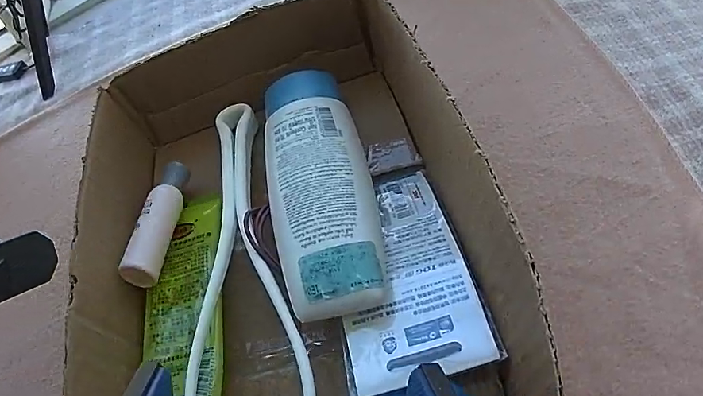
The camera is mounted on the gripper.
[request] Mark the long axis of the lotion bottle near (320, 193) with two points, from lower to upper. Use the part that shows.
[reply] (340, 316) and (298, 71)
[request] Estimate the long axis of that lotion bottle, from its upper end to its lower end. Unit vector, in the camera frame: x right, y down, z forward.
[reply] x=0.17, y=0.77, z=-0.61
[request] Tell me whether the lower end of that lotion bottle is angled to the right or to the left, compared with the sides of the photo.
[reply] Right
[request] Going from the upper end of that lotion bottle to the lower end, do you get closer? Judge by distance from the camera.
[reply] Yes
